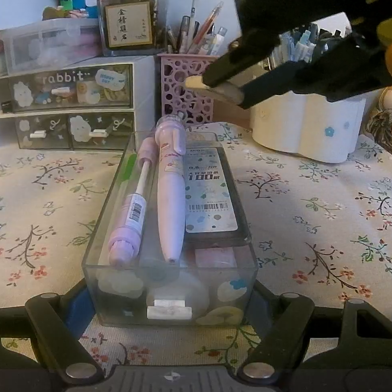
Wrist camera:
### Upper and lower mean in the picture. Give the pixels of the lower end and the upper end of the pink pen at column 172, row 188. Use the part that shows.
column 171, row 263 and column 172, row 114

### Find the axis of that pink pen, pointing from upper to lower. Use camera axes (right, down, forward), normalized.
x=0.05, y=0.66, z=-0.75

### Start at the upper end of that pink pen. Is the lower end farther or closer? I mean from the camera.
Closer.

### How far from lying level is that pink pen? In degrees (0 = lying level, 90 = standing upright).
10°.

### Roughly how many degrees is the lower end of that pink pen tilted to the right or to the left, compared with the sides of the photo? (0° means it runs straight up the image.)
0°.

